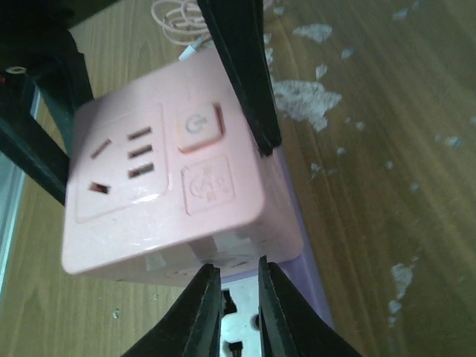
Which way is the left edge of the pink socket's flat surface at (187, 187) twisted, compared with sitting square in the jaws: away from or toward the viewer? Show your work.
Normal (right, down, forward): (-0.34, -0.37, -0.87)
Line between the fingertips: (1.00, -0.01, -0.01)
Result: away from the viewer

